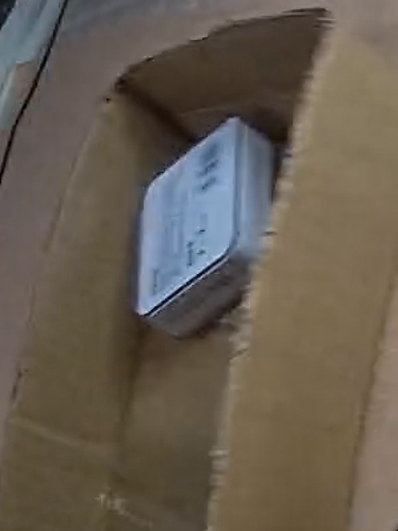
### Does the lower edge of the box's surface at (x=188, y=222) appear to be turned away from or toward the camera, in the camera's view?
toward

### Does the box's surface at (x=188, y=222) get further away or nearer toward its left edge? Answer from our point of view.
further away

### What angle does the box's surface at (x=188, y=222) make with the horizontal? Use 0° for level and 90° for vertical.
0°

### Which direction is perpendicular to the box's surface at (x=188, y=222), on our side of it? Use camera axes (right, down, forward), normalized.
[-0.76, -0.36, -0.53]

